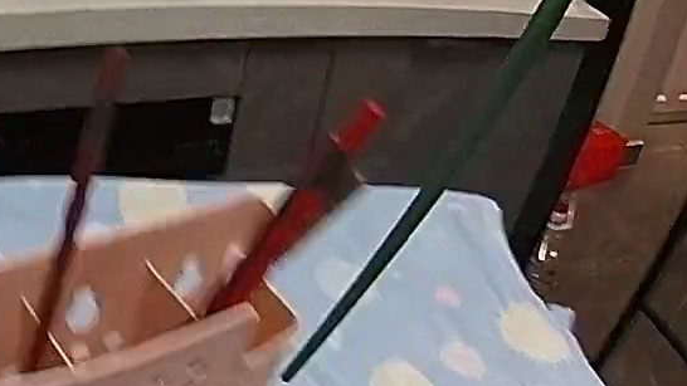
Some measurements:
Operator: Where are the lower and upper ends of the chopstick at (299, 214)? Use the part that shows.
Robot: (213, 319) and (382, 107)
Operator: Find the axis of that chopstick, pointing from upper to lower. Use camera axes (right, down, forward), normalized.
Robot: (-0.61, 0.73, 0.31)
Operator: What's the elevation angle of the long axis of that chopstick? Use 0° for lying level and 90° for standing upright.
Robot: 67 degrees.
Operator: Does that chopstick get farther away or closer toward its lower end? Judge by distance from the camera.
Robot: Farther away.
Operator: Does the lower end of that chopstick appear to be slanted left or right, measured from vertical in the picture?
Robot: Left.
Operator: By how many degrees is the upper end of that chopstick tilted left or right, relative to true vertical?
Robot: Right by 20 degrees.
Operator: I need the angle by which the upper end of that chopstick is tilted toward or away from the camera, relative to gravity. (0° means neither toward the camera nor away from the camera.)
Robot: Away by 12 degrees.
